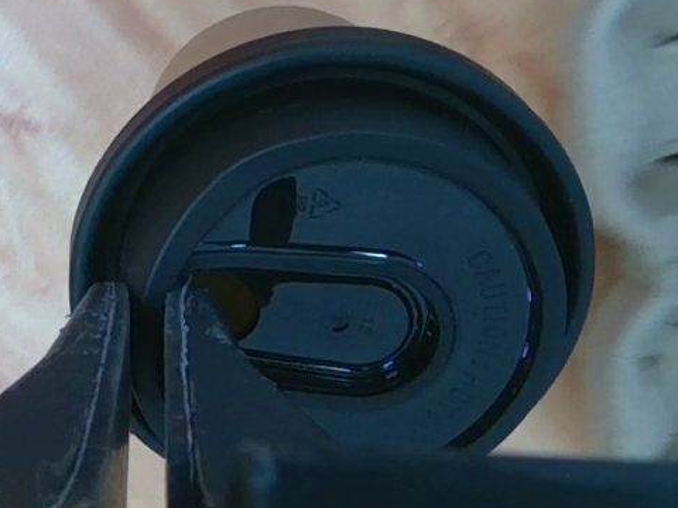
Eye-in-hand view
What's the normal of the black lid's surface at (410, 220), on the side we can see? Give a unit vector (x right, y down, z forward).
(0.09, 0.38, -0.92)
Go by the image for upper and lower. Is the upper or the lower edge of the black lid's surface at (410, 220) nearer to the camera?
upper
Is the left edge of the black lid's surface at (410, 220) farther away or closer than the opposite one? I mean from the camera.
closer
